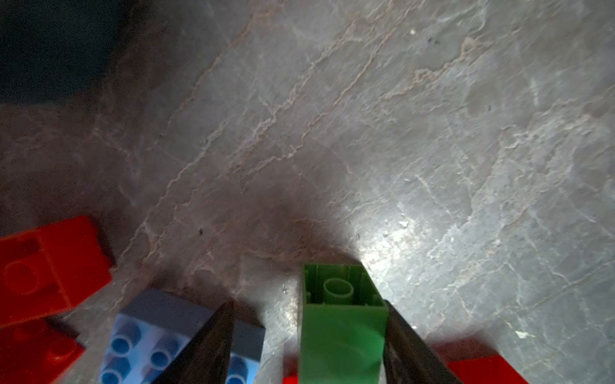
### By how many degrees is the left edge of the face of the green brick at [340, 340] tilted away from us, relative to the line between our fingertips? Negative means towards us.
-1

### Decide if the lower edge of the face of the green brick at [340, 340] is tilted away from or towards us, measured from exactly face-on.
Away.

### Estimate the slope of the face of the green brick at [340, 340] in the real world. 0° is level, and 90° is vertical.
1 degree.

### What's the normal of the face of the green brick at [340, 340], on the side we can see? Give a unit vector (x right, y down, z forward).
(0.03, 0.16, -0.99)

